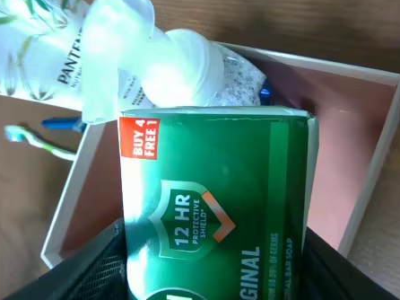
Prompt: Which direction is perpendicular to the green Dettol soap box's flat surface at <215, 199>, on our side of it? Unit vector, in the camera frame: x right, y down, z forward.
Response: (-0.20, 0.15, -0.97)

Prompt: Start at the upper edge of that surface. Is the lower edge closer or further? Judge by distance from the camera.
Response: further

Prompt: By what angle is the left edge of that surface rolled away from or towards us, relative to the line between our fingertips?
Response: 10 degrees away

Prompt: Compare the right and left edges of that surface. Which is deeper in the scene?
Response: left

